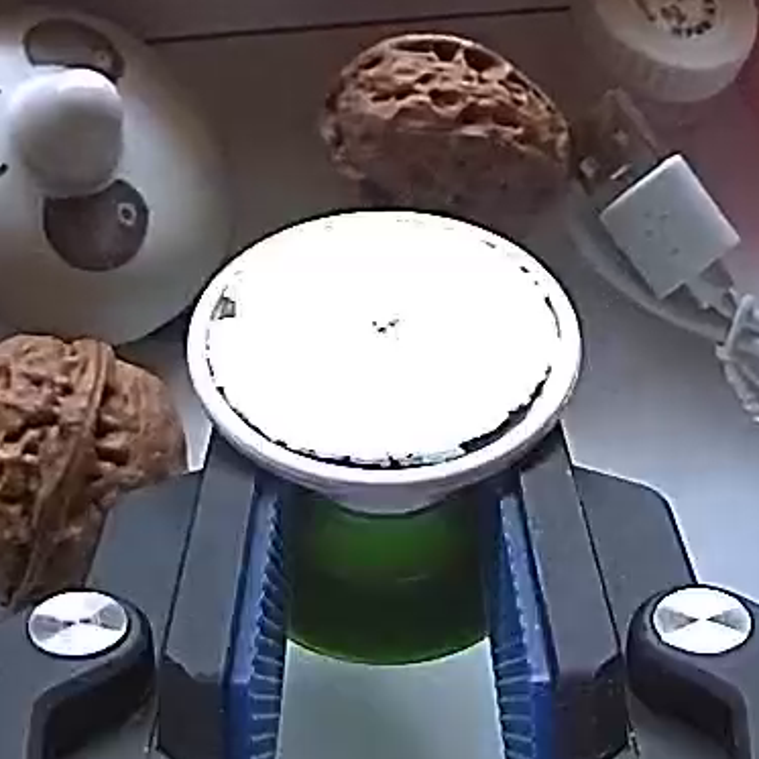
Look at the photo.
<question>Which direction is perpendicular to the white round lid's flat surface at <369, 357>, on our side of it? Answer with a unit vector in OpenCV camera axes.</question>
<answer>x=0.01, y=-0.62, z=-0.79</answer>
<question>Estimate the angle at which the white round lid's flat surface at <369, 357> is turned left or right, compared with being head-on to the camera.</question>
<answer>0°</answer>
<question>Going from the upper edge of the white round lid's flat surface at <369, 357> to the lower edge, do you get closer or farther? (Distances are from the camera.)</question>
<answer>Closer</answer>
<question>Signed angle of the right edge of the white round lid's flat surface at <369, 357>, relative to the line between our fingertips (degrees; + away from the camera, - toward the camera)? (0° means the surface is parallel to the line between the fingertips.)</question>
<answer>0</answer>
